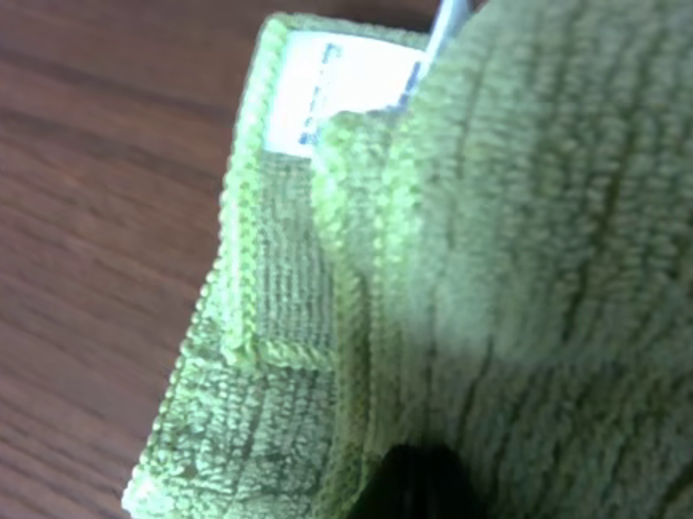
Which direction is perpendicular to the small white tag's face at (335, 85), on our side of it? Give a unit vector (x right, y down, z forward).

[-0.22, -0.11, -0.97]

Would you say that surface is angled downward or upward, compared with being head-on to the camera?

Up.

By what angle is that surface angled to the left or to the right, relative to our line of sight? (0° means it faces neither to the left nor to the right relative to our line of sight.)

15° left.

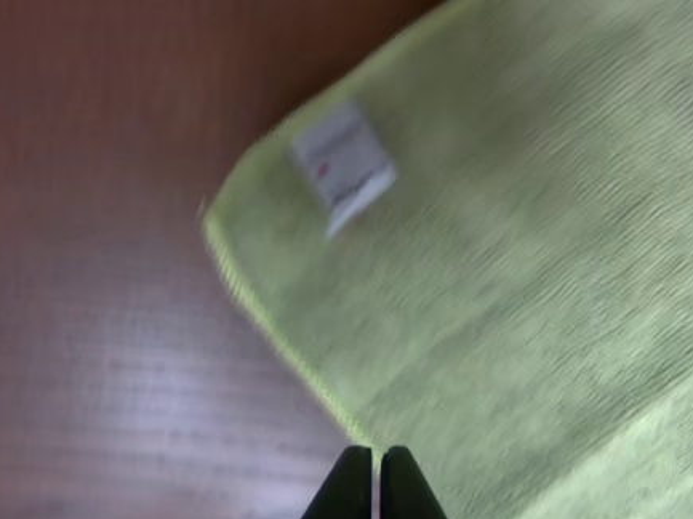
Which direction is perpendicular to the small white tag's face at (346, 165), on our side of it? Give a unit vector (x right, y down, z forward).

[0.07, 0.12, -0.99]

